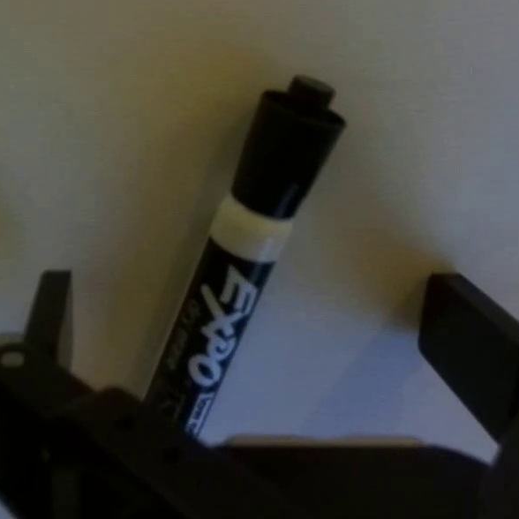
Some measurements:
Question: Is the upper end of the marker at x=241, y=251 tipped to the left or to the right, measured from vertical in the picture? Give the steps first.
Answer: Ends: upper x=314, y=79; lower x=167, y=422
Result: to the right

